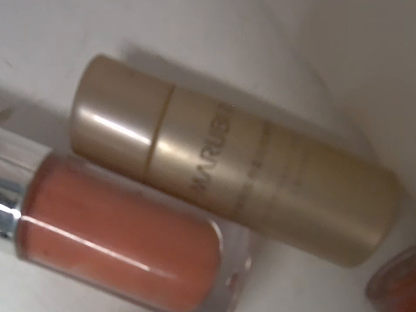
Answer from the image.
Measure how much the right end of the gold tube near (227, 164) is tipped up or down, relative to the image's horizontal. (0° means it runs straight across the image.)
25° down
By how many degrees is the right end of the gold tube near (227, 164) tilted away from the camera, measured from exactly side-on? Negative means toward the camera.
3
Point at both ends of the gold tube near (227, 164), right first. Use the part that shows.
(384, 237) and (76, 94)
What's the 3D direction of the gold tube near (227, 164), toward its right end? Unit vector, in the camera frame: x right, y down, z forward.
x=0.92, y=0.40, z=0.00
